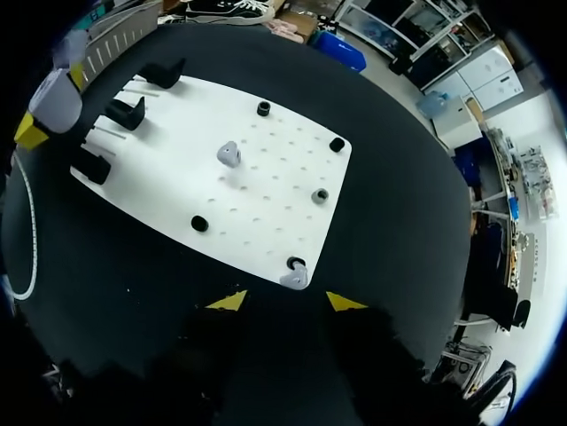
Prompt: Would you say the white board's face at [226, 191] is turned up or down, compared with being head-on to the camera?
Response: up

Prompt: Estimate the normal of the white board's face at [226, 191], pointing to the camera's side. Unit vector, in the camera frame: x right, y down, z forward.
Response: [0.25, -0.17, -0.95]

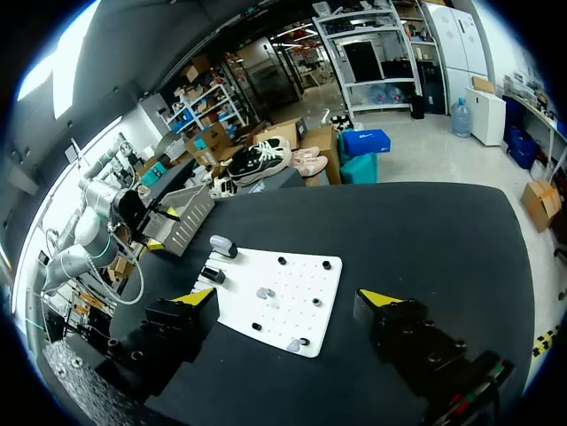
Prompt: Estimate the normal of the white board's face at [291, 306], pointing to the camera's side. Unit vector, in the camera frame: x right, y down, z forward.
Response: [-0.40, -0.67, -0.63]

